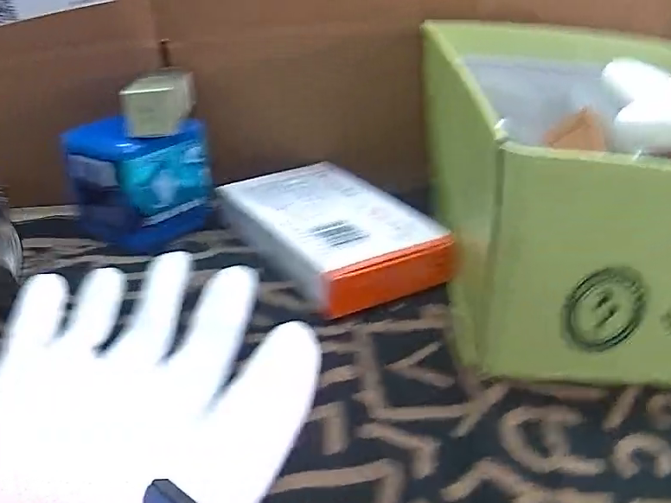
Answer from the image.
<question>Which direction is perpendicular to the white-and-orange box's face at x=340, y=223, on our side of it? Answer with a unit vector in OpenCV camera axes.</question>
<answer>(-0.02, -0.89, -0.46)</answer>
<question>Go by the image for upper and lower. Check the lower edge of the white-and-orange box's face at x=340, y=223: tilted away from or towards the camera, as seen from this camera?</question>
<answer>Towards</answer>
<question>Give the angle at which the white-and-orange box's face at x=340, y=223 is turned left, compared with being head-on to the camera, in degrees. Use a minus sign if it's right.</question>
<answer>3</answer>
